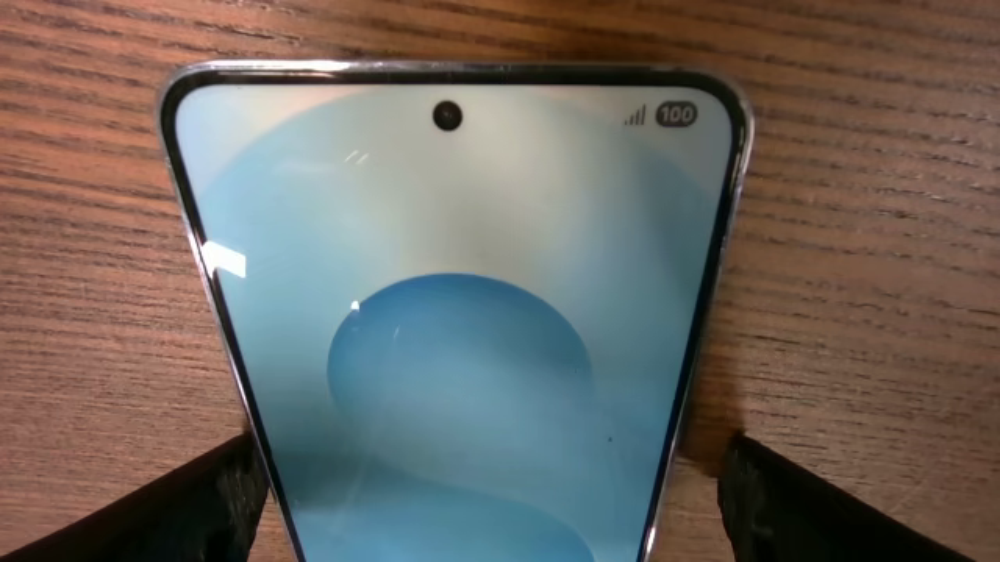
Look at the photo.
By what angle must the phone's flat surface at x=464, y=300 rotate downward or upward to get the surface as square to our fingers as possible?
Turn it up by 2°.
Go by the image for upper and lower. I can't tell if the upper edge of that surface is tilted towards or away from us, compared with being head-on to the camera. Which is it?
Towards.
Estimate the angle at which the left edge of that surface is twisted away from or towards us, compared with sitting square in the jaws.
0°.
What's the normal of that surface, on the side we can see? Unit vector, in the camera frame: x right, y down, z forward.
x=-0.01, y=0.46, z=-0.89
